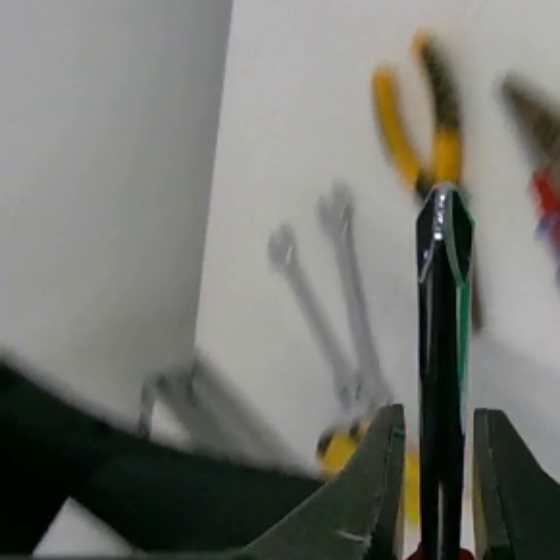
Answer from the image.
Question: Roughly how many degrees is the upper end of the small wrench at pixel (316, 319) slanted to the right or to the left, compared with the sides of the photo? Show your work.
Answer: Ends: upper (271, 230); lower (360, 406)
Result: To the left by 27°

